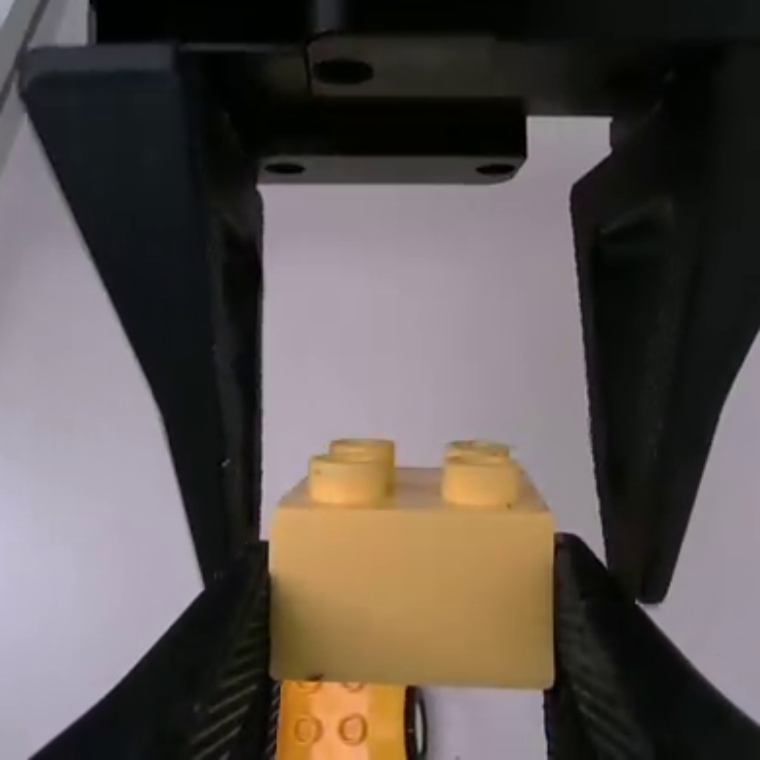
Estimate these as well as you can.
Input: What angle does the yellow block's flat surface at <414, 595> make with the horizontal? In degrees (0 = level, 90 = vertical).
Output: 27°
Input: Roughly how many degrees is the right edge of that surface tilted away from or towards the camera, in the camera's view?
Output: 2° towards the camera
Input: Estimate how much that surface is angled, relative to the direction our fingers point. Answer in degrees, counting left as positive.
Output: 3
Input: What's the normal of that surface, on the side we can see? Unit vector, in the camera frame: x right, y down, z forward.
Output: x=-0.08, y=0.04, z=-1.00
